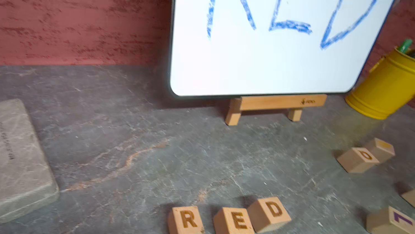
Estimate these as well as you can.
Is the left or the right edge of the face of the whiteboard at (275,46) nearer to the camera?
the left edge

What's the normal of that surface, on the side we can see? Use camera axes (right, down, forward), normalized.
x=0.53, y=0.25, z=-0.81

